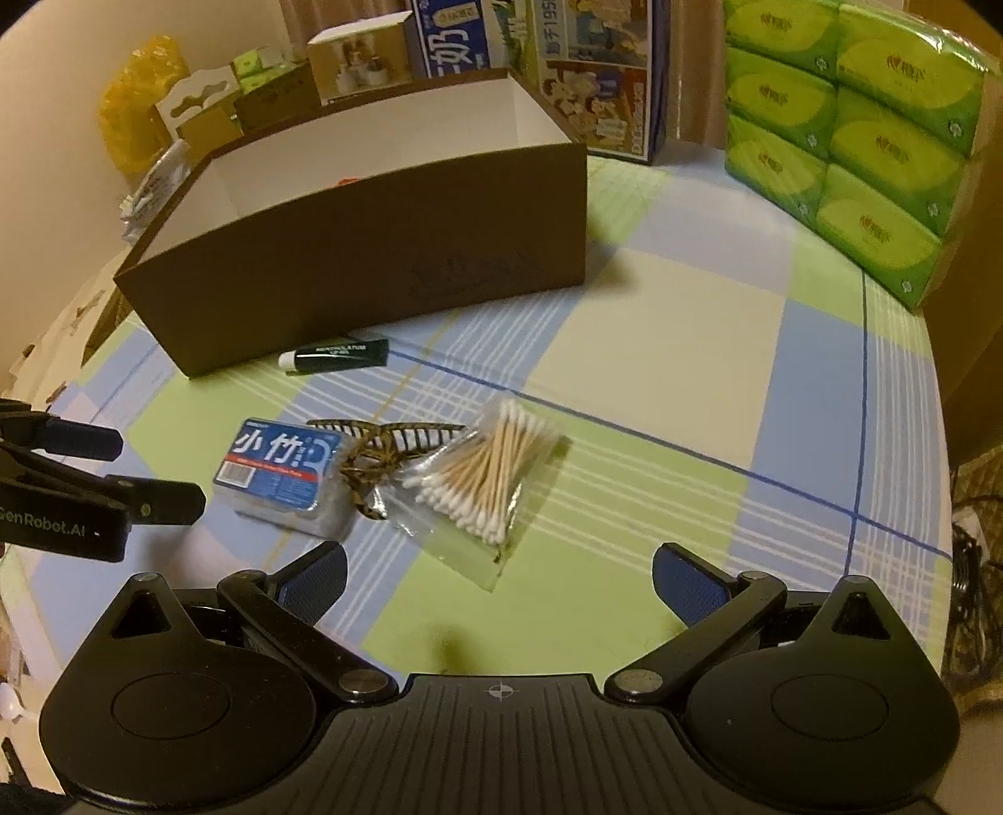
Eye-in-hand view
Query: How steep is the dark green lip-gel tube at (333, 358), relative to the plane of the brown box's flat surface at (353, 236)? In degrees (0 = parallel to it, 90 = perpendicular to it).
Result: 4°
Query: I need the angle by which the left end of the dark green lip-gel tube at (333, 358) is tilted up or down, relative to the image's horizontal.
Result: Down by 7°
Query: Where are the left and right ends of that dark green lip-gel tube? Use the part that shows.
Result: (278, 365) and (389, 352)
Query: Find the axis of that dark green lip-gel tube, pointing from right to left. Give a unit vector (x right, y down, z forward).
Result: x=-0.99, y=0.08, z=-0.07
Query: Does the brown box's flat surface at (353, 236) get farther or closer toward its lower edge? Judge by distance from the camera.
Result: Farther
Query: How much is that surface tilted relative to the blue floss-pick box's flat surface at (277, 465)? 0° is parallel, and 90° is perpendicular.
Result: 88°
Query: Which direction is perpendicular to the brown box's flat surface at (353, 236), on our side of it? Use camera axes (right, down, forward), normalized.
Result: x=0.16, y=0.80, z=-0.58
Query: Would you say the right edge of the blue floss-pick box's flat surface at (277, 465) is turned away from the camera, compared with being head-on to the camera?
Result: No
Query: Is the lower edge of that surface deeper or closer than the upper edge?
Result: Closer
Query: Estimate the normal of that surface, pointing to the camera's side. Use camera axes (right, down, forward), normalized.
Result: x=-0.08, y=-0.60, z=-0.79
